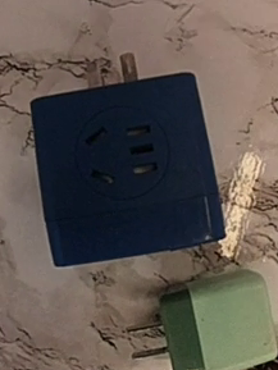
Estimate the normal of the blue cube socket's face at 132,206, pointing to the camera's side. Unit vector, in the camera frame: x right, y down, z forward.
x=-0.05, y=-0.06, z=-1.00
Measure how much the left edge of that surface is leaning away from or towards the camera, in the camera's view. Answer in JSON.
{"direction": "away", "degrees": 4}
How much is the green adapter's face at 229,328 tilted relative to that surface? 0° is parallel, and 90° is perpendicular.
7 degrees
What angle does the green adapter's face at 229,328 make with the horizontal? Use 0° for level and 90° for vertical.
6 degrees
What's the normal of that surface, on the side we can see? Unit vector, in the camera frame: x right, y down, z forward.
x=0.06, y=-0.08, z=-0.99
